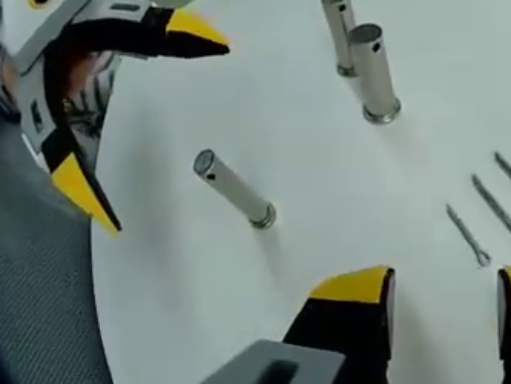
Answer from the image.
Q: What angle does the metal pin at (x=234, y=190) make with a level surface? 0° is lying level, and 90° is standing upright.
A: 89 degrees.
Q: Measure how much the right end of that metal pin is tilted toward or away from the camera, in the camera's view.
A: 47 degrees away.
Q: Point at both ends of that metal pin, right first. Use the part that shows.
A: (x=272, y=222) and (x=198, y=155)
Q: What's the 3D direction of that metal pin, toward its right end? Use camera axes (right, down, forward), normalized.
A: (0.49, 0.44, 0.76)
